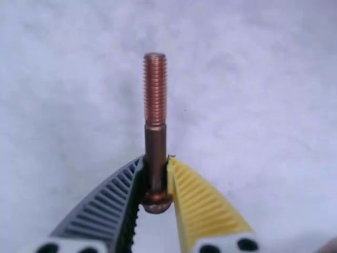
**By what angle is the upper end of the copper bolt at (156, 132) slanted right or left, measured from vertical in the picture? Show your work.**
Ends: upper (156, 52); lower (155, 213)
Result: 0°

